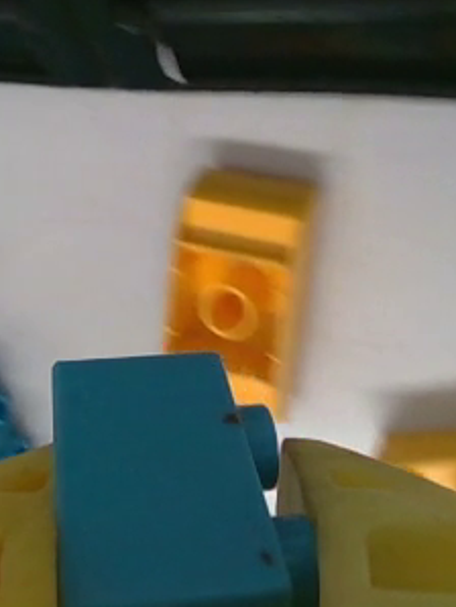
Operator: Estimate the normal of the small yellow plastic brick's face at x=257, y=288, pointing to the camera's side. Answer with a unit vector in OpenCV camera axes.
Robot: x=-0.33, y=0.24, z=-0.91
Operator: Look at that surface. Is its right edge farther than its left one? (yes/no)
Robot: No
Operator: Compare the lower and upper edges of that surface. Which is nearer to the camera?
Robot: Upper
